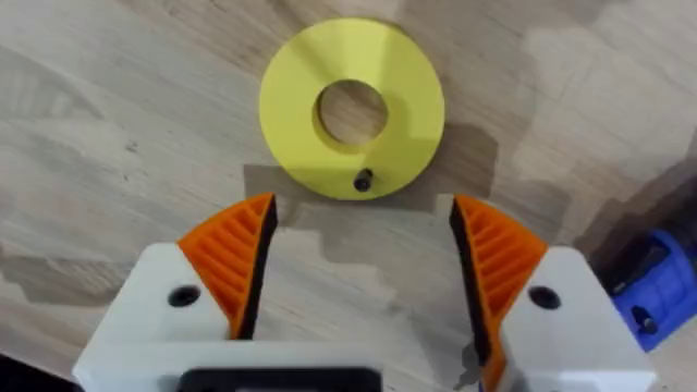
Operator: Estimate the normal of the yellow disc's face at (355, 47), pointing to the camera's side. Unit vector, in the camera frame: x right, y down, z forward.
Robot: [-0.10, 0.46, -0.88]
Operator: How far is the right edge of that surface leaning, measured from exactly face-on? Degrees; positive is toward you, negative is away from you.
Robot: 5
